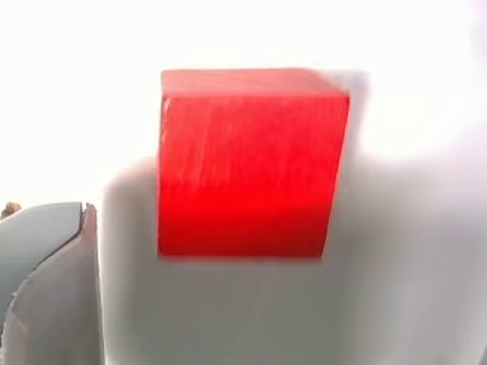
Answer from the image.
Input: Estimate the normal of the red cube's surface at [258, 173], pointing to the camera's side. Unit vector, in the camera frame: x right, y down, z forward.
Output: x=0.18, y=0.35, z=-0.92
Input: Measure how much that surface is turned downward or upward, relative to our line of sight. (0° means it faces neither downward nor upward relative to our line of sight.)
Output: 20° down
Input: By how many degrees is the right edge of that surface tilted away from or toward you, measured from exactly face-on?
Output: 12° away
